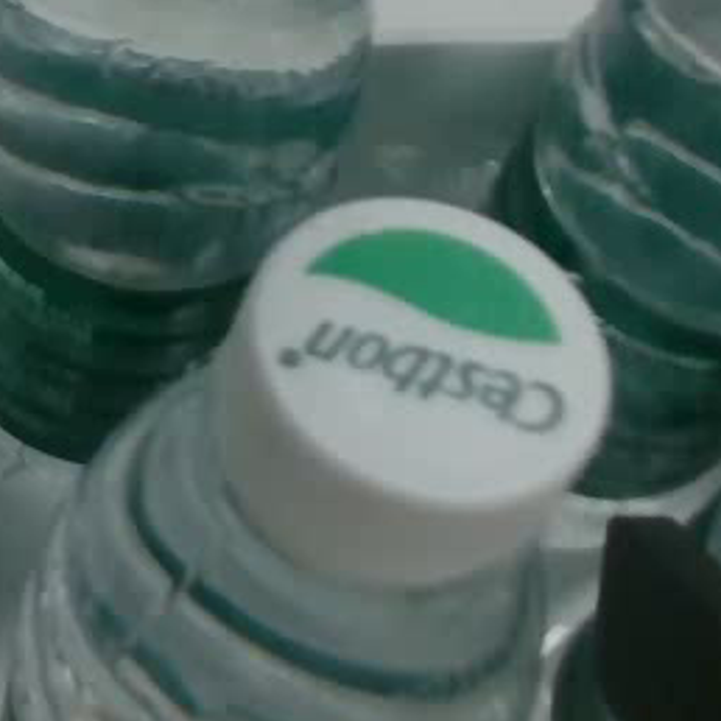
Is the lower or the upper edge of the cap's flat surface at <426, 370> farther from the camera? The upper edge
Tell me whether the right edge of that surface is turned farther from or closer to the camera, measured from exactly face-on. Farther from the camera
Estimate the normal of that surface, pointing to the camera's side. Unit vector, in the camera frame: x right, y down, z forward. x=0.19, y=-0.48, z=-0.86
